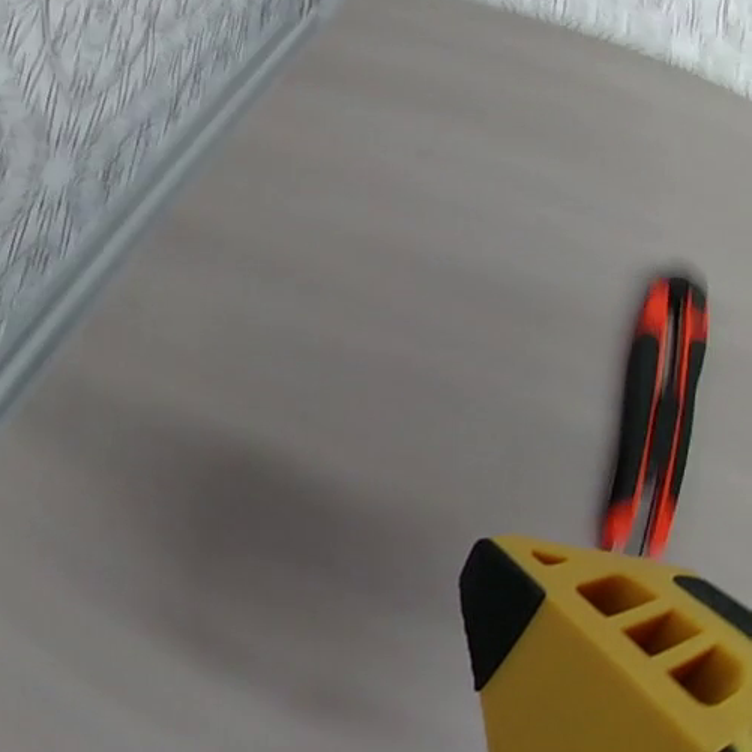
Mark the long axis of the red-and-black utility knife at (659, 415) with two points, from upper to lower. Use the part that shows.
(670, 274) and (630, 553)
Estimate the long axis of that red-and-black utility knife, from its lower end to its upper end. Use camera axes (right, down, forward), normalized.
x=0.34, y=-0.84, z=0.43
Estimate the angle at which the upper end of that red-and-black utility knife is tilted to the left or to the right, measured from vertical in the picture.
Right by 8 degrees.
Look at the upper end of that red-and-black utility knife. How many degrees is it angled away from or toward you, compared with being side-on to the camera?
Away by 29 degrees.
